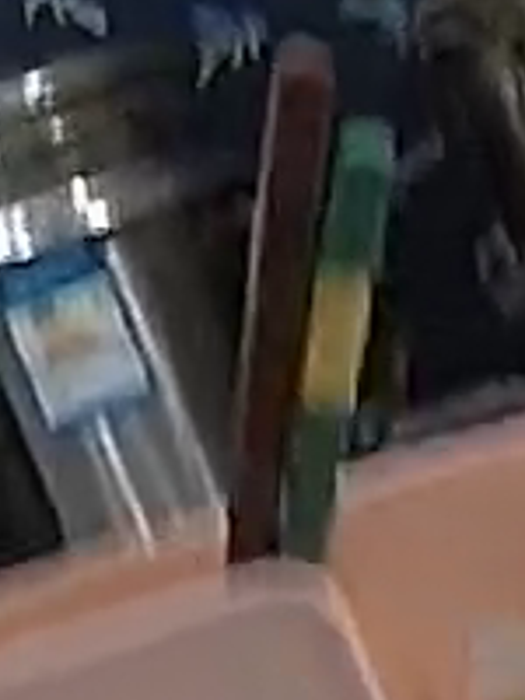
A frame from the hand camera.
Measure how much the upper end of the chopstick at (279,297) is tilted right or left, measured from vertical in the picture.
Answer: 6° right
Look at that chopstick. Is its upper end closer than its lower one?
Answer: yes
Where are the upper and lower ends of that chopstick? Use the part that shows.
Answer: (309,36) and (251,562)
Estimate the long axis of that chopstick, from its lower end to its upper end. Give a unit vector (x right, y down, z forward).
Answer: x=0.08, y=-0.94, z=-0.33
